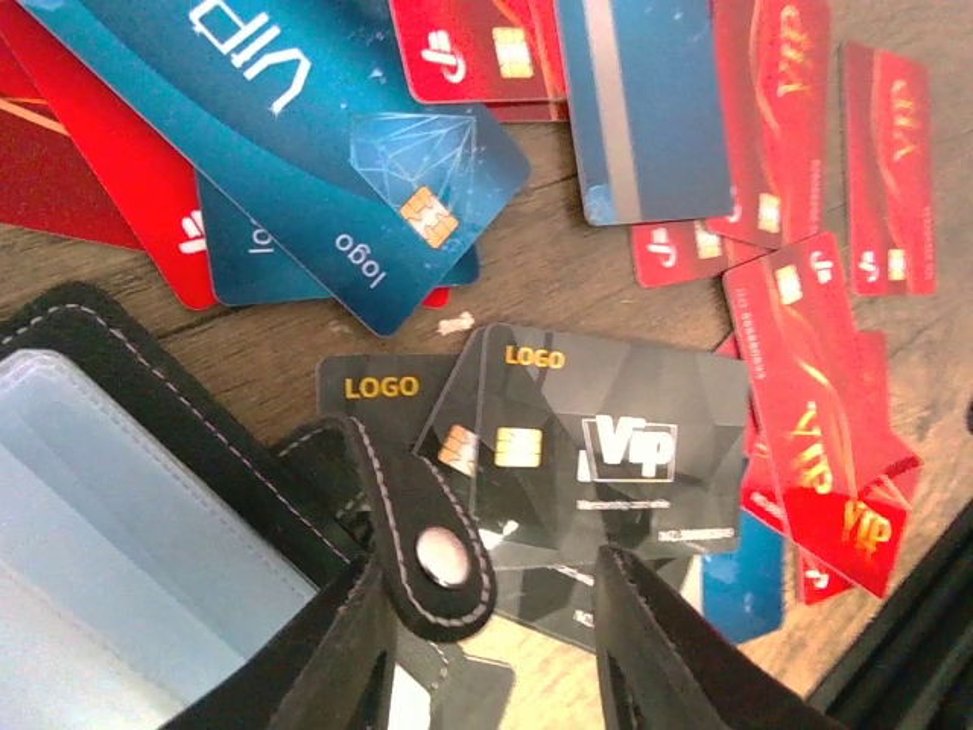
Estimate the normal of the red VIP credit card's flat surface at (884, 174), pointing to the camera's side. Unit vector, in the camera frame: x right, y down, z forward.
(0.47, -0.01, -0.88)
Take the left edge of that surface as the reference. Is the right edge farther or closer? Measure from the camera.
farther
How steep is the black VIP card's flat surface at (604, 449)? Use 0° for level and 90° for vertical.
1 deg
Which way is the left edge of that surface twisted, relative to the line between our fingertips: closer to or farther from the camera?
closer to the camera
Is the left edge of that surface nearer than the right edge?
yes
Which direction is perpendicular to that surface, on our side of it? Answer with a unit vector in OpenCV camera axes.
(0.47, -0.02, -0.88)
